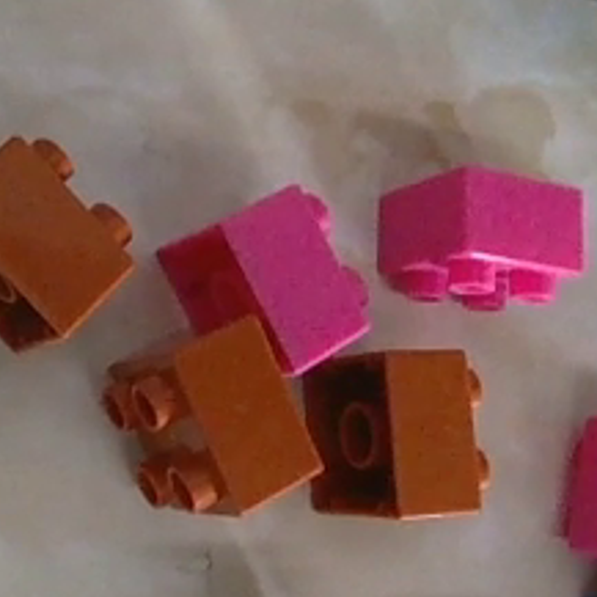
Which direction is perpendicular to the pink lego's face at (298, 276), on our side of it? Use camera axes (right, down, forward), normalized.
[0.45, -0.16, -0.88]
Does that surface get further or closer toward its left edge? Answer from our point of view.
closer
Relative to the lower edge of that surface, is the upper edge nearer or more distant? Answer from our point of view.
more distant
